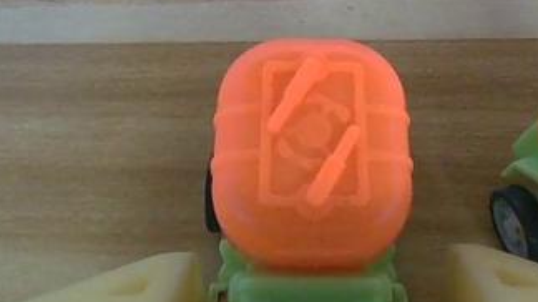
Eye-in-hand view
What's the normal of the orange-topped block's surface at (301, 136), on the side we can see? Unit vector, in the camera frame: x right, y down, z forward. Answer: x=-0.10, y=-0.29, z=-0.95
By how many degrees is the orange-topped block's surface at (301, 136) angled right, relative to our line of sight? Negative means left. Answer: -3
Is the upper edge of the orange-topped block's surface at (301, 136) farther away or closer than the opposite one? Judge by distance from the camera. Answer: Farther away
